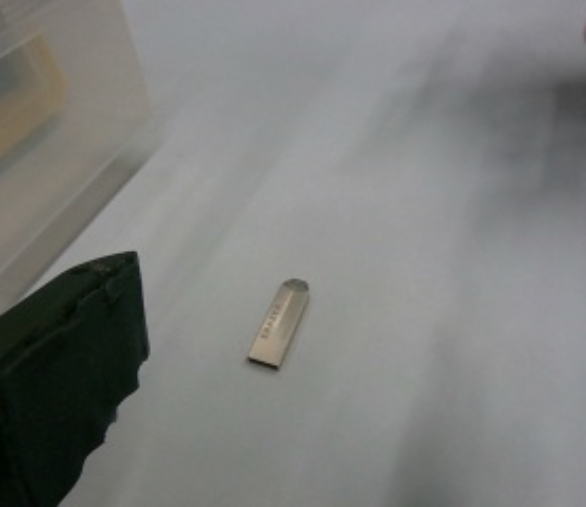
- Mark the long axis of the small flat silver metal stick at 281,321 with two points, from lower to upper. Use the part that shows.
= 262,365 and 300,279
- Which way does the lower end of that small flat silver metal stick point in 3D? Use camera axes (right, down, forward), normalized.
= [-0.35, 0.71, -0.61]
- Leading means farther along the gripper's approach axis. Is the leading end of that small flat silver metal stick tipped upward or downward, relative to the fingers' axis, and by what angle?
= Up by 30 degrees
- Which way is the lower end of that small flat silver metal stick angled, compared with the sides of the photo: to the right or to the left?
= Left
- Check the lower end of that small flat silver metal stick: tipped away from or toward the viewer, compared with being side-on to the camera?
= Toward
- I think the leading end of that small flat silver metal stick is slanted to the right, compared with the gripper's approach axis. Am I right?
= Yes
